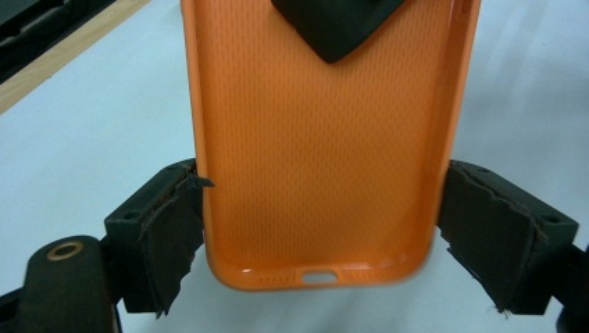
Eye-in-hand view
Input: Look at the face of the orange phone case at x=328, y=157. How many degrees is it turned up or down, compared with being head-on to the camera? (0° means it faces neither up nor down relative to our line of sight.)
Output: 12° down
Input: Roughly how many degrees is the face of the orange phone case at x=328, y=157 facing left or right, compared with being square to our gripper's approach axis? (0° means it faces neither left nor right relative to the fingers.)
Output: 1° right
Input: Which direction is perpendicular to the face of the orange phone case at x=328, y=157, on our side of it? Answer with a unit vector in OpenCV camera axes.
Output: (0.01, 0.24, -0.97)
